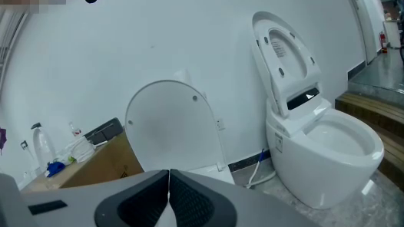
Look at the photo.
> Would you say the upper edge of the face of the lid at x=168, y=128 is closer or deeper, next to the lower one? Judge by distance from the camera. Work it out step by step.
Normal (right, down, forward): [0.07, 0.22, -0.97]
Result: Closer
